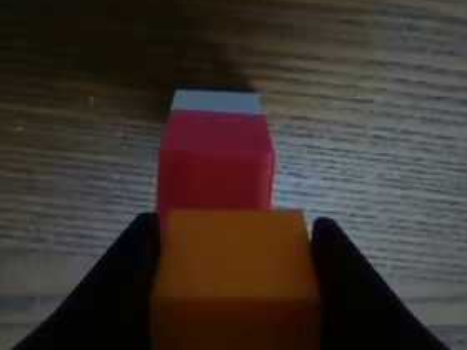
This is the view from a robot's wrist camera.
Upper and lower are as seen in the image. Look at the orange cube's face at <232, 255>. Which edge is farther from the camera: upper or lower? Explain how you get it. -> Normal (right, down, forward): x=0.03, y=-0.78, z=-0.62
Result: the upper edge
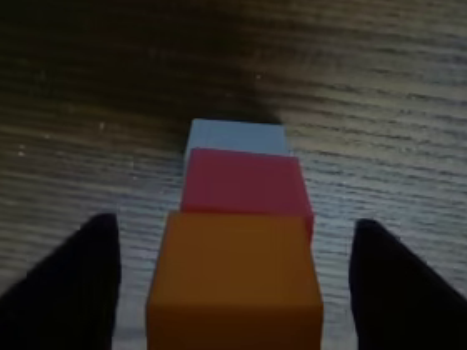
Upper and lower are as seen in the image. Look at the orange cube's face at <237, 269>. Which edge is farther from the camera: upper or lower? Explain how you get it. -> Normal (right, down, forward): x=0.05, y=-0.86, z=-0.52
Result: the upper edge
